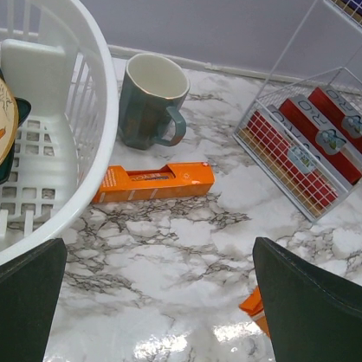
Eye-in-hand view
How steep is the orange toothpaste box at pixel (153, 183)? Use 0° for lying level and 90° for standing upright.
2°.

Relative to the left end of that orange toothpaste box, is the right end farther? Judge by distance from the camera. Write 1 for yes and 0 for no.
1

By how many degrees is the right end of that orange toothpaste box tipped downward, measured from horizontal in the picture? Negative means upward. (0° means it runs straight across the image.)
-5

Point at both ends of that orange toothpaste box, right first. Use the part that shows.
(214, 178) and (91, 188)

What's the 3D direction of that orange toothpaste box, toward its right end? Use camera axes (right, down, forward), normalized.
x=0.91, y=-0.07, z=0.42

